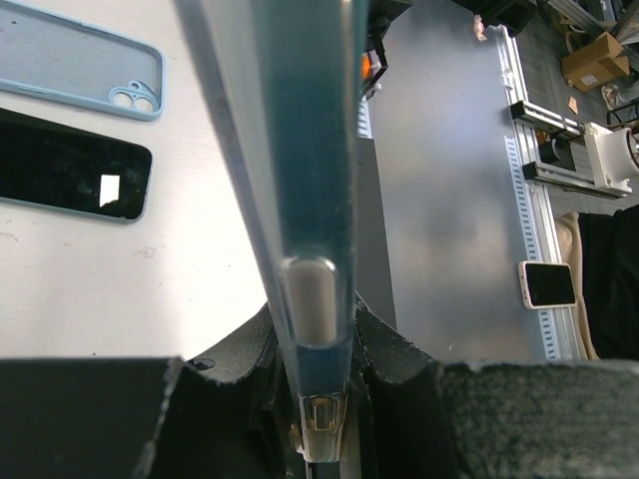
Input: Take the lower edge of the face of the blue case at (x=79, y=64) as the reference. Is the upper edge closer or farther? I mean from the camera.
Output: farther
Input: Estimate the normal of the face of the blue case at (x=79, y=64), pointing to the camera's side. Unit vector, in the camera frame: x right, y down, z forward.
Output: [0.55, -0.23, -0.81]
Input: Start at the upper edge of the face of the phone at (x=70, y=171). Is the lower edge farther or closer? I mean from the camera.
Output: closer
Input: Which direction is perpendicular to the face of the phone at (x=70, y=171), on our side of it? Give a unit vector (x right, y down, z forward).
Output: [0.53, -0.22, -0.82]
